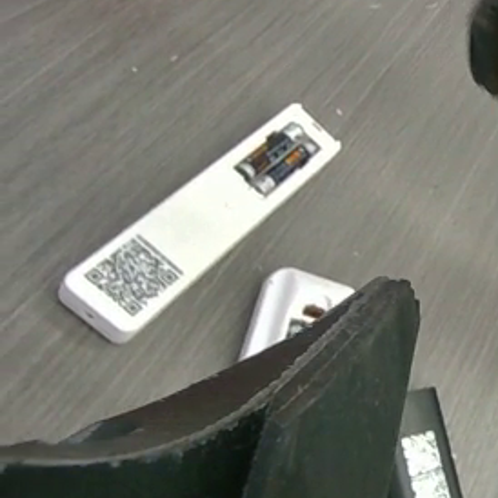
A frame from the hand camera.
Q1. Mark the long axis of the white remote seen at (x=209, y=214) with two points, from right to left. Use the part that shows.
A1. (x=317, y=119) and (x=87, y=322)

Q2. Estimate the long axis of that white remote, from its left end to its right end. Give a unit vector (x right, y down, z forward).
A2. (0.60, -0.64, 0.48)

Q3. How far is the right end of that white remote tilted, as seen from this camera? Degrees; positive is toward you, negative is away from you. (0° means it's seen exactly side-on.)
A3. -30

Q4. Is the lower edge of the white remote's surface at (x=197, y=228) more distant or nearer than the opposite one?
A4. Nearer.

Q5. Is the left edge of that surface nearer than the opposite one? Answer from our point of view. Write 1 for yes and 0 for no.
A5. 1

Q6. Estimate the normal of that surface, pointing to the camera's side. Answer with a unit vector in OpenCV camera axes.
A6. (0.30, -0.37, -0.88)

